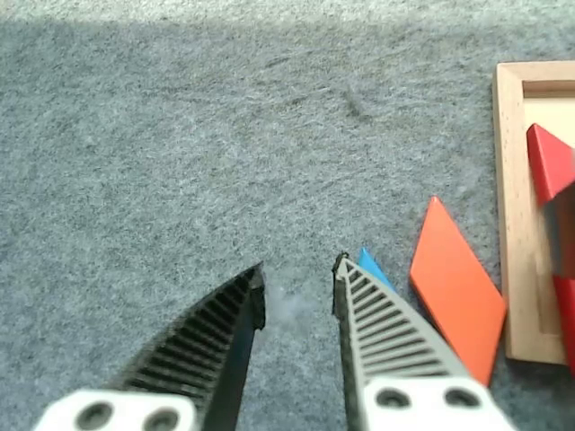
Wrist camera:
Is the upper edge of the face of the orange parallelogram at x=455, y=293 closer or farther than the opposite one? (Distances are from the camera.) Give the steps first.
Normal (right, down, forward): (-0.18, -0.31, -0.93)
Result: Farther.
